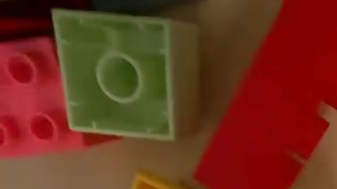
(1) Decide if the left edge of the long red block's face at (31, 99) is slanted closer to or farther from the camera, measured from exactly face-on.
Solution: farther
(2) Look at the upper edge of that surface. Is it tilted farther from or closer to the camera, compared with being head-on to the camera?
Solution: closer
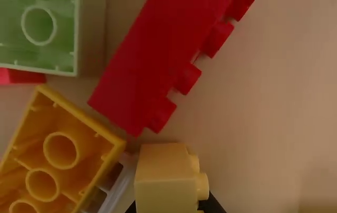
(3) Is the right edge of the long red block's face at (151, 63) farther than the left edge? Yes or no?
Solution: no
